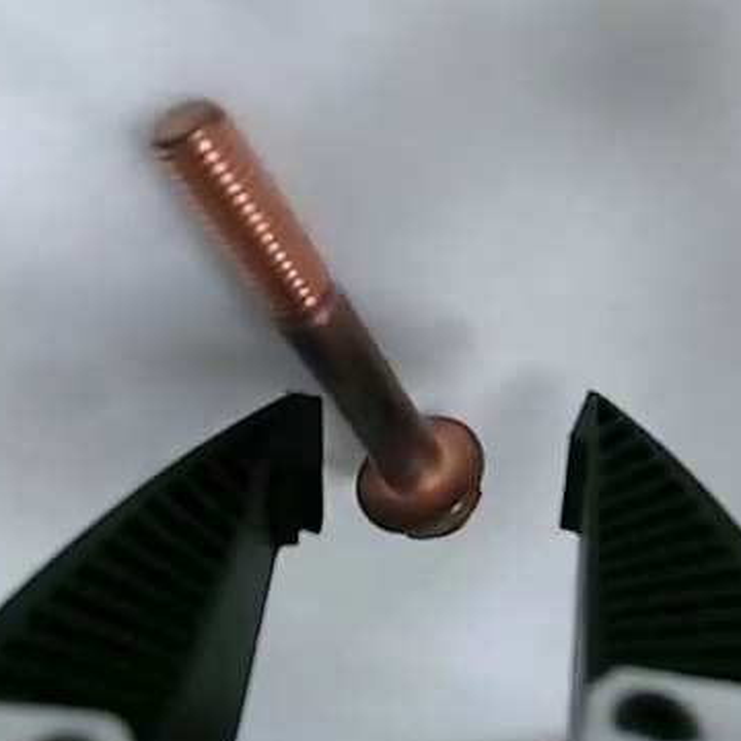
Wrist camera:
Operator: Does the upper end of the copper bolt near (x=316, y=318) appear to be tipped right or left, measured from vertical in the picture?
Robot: Left.
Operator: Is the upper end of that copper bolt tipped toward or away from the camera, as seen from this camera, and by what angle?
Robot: 39° toward.
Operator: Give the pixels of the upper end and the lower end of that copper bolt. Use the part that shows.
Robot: (x=177, y=105) and (x=455, y=530)
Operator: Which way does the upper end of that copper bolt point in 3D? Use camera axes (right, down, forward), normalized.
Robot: x=-0.41, y=-0.64, z=-0.65
